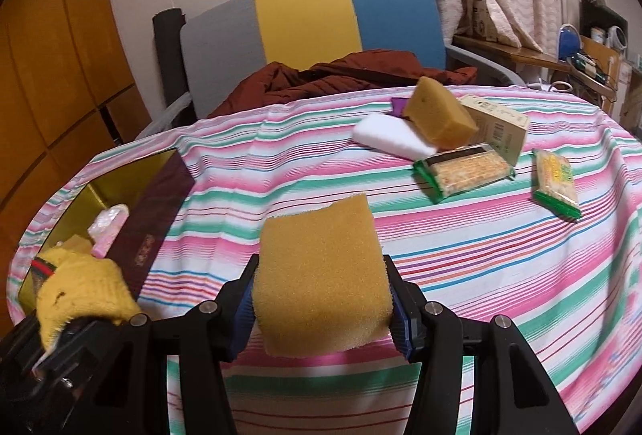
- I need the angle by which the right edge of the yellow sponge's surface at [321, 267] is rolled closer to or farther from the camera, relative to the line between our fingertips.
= Closer by 8 degrees
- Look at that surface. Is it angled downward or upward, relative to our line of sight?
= Up
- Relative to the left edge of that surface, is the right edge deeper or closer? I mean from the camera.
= Closer
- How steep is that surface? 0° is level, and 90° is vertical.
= 2 degrees
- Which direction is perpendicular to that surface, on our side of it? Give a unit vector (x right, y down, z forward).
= x=-0.13, y=-0.70, z=-0.70
